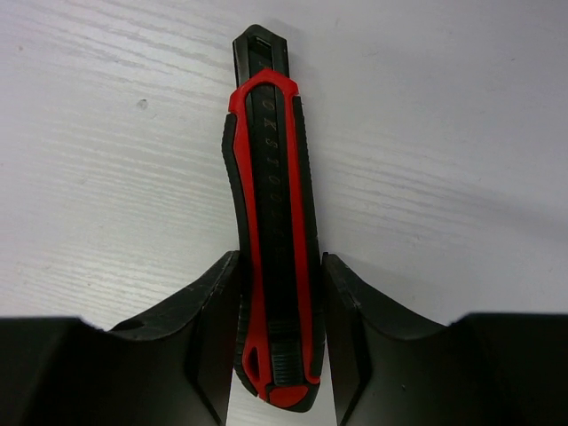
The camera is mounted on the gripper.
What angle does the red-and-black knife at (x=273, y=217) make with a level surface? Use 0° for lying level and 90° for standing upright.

6°

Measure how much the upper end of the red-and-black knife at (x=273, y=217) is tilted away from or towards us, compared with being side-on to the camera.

8° towards us

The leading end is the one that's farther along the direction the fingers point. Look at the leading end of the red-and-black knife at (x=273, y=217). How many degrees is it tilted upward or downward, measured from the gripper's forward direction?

46° upward

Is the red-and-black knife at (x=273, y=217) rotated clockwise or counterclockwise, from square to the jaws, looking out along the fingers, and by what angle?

5° counterclockwise

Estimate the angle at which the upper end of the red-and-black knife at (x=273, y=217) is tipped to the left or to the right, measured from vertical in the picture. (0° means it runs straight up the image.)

5° to the left

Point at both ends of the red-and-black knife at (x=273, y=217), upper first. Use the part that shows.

(x=258, y=24) and (x=289, y=413)

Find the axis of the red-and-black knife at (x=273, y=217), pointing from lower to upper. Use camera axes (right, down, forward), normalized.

[-0.08, -0.99, -0.09]

